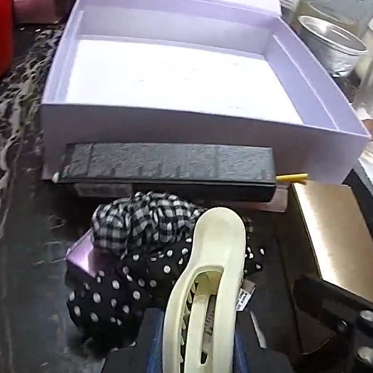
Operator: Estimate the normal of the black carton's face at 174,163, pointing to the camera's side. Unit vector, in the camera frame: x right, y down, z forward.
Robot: [-0.06, -0.43, -0.90]
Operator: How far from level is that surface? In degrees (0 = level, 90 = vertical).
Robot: 23 degrees.
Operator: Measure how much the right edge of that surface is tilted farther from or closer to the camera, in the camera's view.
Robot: 6 degrees closer to the camera.
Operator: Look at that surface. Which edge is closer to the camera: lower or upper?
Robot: The lower edge.
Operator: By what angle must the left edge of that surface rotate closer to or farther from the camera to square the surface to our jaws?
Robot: Turn it 3 degrees closer to the camera.
